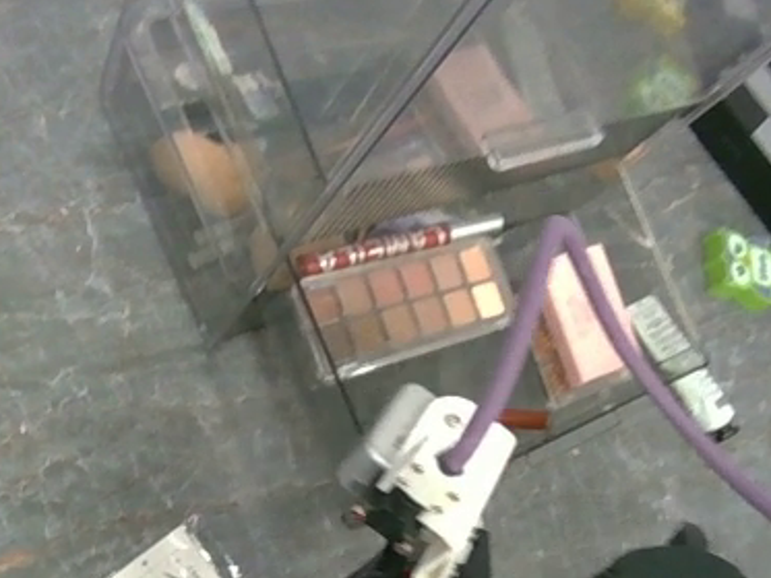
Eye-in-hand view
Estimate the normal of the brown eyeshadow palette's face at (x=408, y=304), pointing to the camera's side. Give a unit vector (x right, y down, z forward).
[0.51, -0.33, -0.79]
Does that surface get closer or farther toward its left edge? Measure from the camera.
closer
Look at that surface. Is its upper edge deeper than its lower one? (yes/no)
yes
